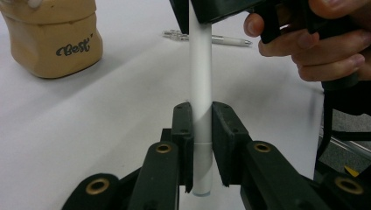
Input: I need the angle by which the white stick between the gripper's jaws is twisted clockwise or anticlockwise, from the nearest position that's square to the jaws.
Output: Anticlockwise by 2°.
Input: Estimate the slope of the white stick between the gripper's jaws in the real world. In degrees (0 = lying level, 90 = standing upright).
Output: 45°.
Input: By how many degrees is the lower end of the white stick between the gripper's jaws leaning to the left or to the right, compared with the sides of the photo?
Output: To the right by 1°.
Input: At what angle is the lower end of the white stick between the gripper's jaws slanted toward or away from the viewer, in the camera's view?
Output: Away from the viewer by 4°.
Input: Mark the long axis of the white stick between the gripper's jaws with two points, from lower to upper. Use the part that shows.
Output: 203,195 and 199,0
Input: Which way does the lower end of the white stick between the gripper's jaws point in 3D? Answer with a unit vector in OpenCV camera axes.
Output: (0.03, 1.00, 0.08)
